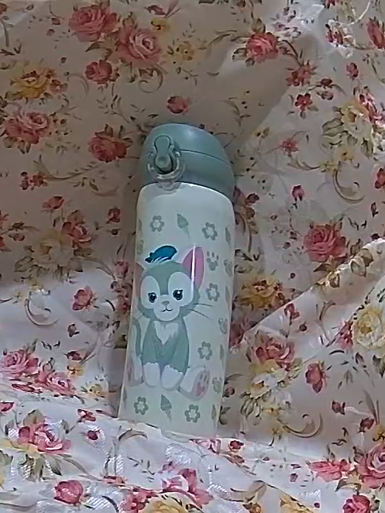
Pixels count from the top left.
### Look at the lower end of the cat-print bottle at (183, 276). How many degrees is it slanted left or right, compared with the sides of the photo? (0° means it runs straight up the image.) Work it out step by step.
Ends: lower (164, 428); upper (187, 125)
Result: 4 deg left

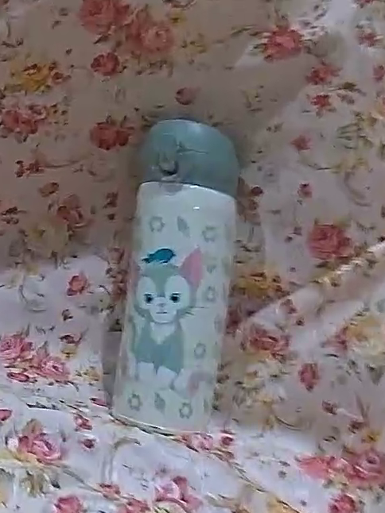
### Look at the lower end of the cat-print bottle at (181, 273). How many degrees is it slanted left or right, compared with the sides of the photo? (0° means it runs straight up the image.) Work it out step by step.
Ends: lower (156, 426); upper (193, 120)
Result: 7 deg left

